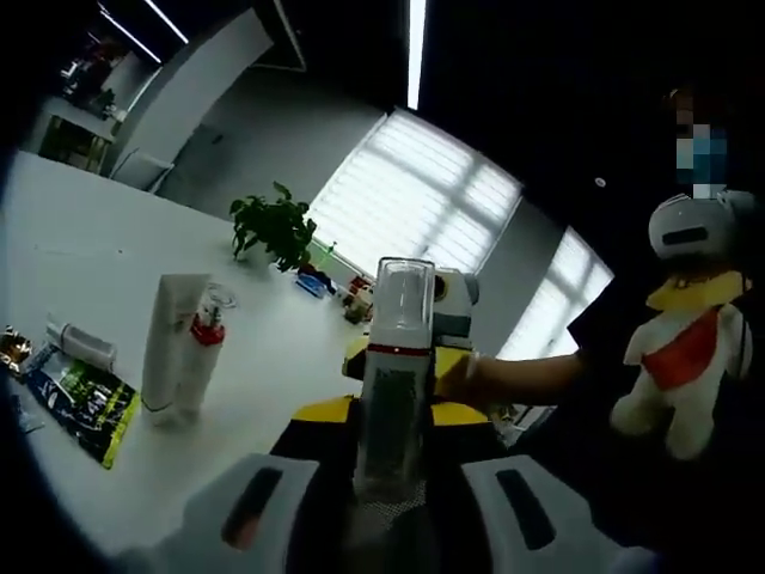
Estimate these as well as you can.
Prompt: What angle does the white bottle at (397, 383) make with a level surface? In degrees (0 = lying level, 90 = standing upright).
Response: 56 deg.

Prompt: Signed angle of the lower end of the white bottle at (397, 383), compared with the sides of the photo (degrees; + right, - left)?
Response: -5

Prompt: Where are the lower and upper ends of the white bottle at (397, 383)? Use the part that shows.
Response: (384, 505) and (407, 258)

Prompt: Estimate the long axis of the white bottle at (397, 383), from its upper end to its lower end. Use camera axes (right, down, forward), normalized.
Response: (-0.10, 0.96, -0.27)

